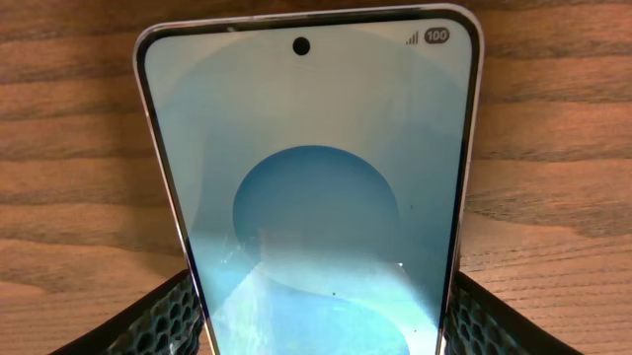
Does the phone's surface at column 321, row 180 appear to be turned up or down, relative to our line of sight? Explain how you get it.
Normal (right, down, forward): (-0.04, 0.38, -0.93)
Result: down
